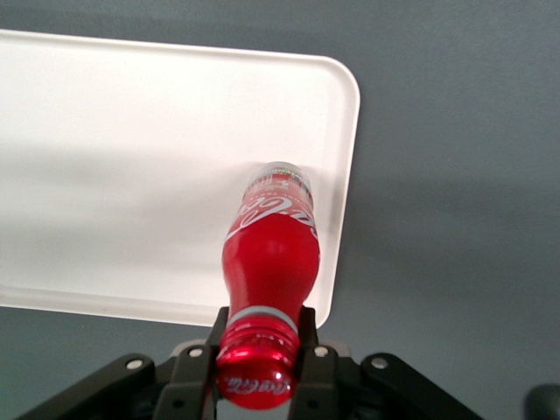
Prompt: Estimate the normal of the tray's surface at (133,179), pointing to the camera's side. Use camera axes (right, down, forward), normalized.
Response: x=-0.04, y=0.34, z=-0.94

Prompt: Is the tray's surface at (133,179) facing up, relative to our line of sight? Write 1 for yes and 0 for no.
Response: 0

